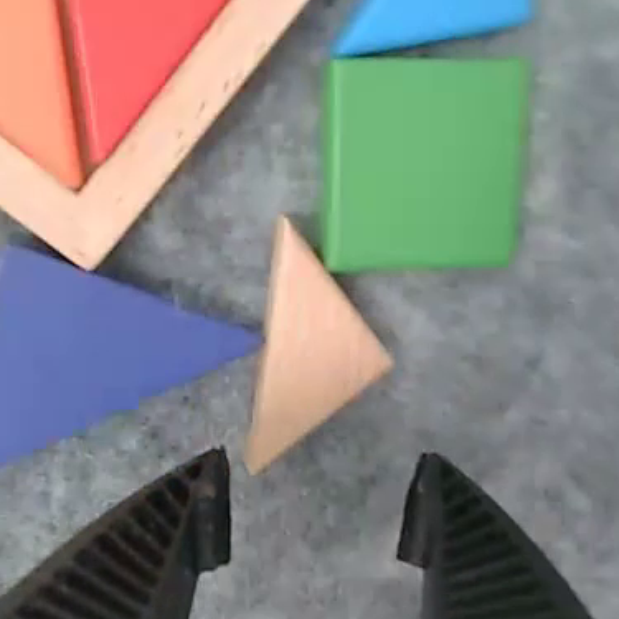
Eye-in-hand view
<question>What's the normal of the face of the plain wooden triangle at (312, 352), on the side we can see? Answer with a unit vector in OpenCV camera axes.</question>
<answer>(0.16, 0.28, -0.95)</answer>
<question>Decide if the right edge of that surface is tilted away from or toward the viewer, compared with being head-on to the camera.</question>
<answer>away</answer>
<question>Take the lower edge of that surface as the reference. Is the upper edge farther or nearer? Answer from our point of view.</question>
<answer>nearer</answer>
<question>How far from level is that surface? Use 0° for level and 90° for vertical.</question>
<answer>5°</answer>
